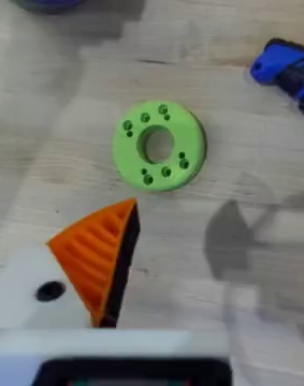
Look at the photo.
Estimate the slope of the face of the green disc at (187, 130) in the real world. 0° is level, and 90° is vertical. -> 0°
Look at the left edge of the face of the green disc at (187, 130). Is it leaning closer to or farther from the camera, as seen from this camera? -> Farther
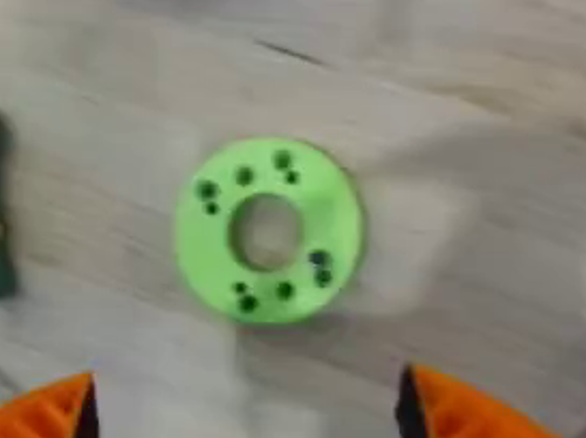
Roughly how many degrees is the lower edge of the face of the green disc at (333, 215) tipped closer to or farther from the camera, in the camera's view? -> 1° closer
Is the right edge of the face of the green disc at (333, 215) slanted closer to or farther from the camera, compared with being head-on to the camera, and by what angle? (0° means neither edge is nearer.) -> 4° closer
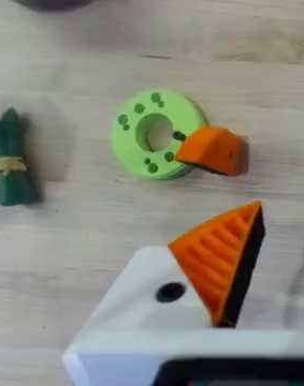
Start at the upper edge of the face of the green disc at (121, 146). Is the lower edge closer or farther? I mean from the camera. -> Closer
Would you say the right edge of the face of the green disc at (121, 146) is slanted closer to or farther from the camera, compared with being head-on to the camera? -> Closer
